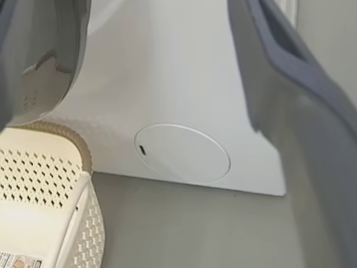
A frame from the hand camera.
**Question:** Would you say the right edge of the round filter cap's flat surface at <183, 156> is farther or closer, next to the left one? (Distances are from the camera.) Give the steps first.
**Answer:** Normal (right, down, forward): (-0.22, 0.79, -0.56)
Result: closer

